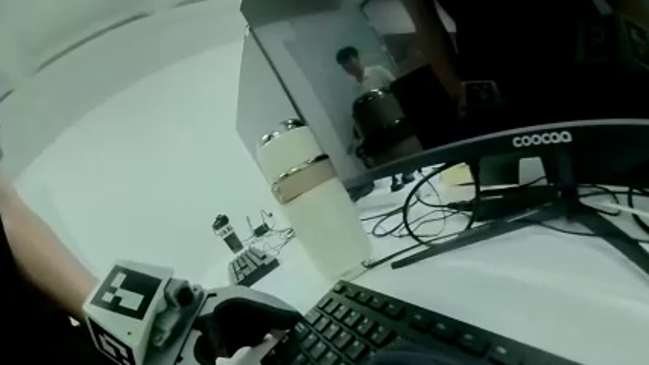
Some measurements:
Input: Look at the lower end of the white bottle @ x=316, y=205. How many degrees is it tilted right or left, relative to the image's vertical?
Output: Right by 27 degrees
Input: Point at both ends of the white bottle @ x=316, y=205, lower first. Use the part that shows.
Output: x=354, y=277 and x=276, y=126
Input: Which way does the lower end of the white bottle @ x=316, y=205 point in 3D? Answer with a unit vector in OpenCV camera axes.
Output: (0.44, 0.90, 0.03)
